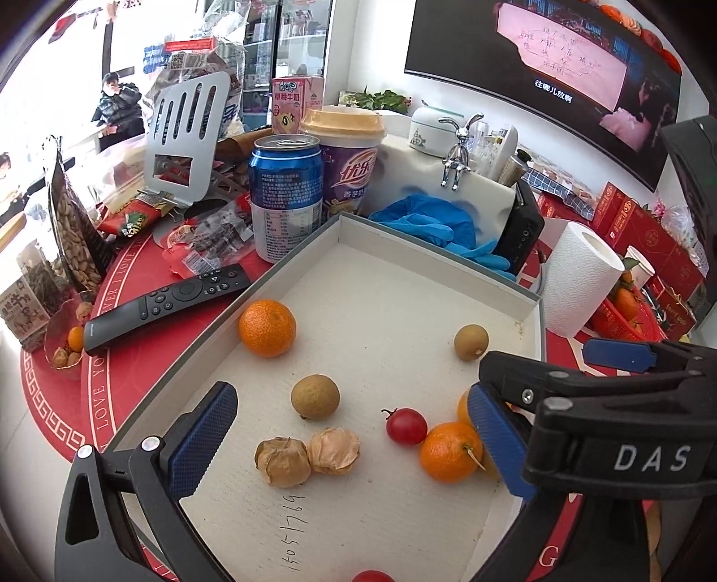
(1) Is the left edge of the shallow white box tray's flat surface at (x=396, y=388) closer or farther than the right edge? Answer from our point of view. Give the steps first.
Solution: Normal (right, down, forward): [0.13, -0.71, -0.69]
Result: closer
